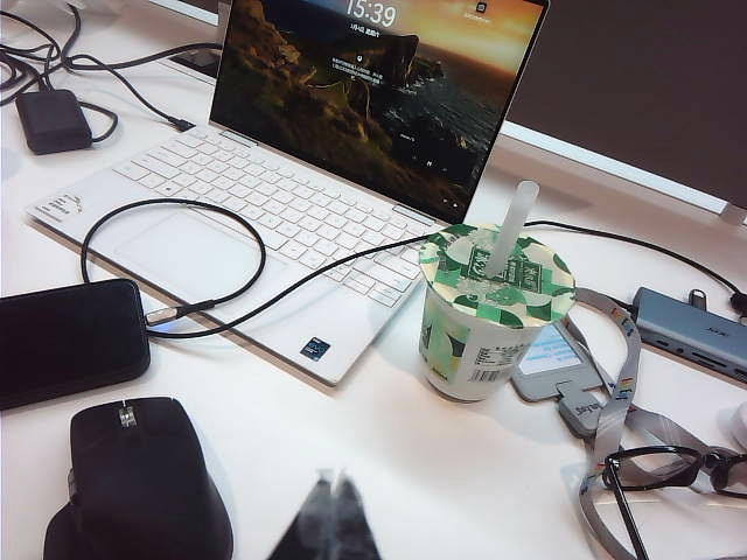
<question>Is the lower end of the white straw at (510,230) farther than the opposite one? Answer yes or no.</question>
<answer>yes</answer>
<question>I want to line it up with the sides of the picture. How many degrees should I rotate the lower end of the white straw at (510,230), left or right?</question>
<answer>turn it 22° right</answer>
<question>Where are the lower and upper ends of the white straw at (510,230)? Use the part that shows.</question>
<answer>(491,279) and (531,180)</answer>
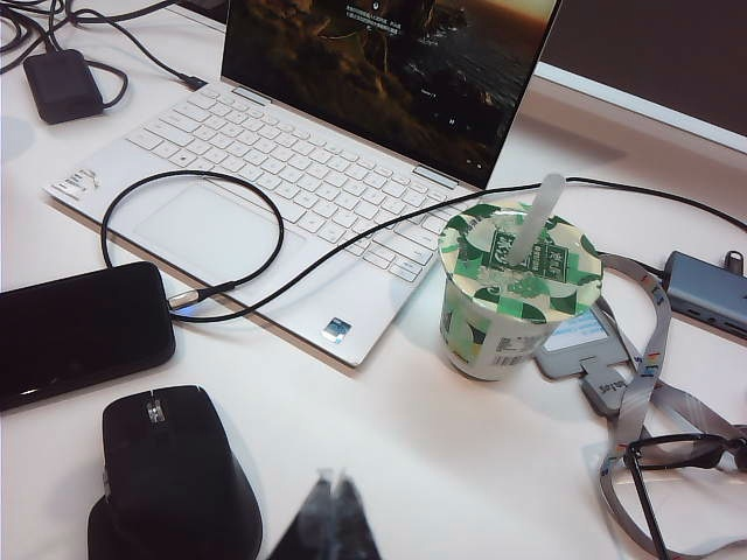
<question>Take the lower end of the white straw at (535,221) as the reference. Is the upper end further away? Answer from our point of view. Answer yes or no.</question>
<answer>no</answer>
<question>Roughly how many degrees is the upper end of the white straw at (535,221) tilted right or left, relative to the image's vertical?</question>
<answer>28° right</answer>
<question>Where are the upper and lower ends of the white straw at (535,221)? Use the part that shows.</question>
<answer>(559,175) and (511,265)</answer>
